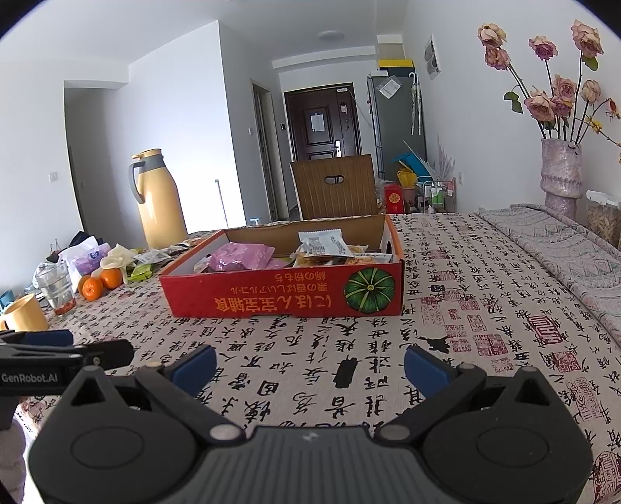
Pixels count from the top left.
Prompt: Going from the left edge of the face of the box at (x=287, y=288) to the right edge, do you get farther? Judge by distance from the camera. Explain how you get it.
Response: Normal (right, down, forward): (-0.16, 0.40, -0.90)
Result: no

